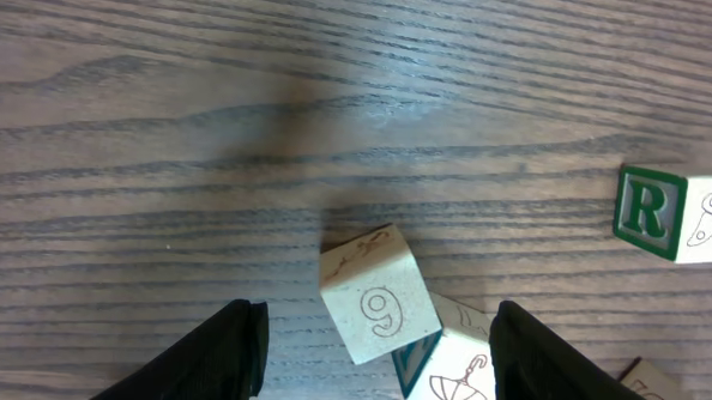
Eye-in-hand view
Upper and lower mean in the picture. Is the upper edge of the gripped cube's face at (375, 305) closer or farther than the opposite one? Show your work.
Normal (right, down, forward): [0.07, 0.26, -0.96]
Result: Closer.
